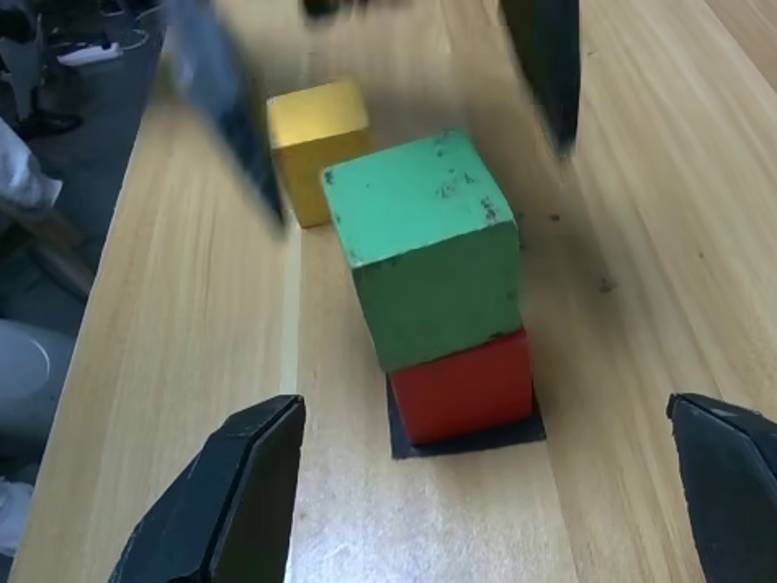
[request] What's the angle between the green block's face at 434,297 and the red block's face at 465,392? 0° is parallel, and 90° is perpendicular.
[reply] 5 degrees
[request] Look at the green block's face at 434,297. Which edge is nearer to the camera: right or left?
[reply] the left edge
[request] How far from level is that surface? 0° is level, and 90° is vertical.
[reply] 87 degrees
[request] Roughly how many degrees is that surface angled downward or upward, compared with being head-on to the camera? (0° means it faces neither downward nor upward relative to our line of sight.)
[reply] downward by 41 degrees
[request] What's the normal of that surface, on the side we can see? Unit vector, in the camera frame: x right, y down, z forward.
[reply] x=0.21, y=0.63, z=-0.75
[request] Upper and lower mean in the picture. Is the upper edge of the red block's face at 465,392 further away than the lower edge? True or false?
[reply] false
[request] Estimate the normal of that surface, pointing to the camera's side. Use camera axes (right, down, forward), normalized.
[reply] x=0.13, y=0.64, z=-0.76
